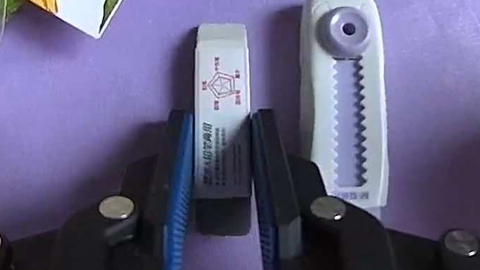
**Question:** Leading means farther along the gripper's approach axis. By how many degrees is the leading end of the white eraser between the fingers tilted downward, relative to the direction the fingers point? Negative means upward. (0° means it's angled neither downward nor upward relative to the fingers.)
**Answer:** -50

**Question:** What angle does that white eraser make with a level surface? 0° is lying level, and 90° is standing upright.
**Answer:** 0°

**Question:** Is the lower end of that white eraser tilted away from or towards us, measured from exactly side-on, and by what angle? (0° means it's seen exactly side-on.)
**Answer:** towards us by 12°

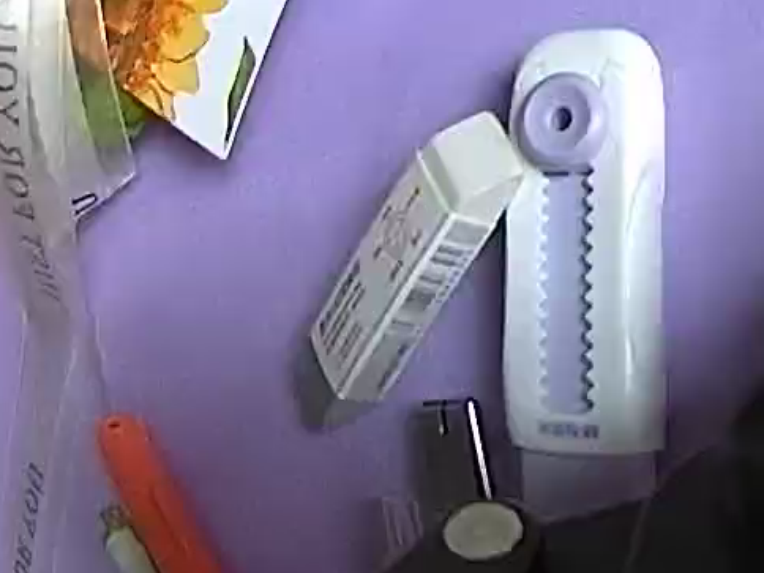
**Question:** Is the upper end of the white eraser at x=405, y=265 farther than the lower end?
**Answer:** no

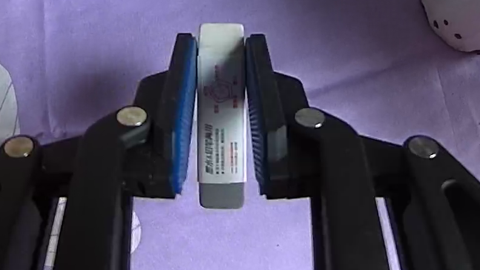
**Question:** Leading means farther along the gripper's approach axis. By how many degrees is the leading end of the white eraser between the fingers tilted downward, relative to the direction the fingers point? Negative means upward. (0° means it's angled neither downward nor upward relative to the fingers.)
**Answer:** -55

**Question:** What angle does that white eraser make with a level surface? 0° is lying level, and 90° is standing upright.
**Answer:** 8°

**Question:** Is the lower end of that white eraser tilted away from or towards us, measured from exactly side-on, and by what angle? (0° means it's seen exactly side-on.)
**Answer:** away from us by 6°

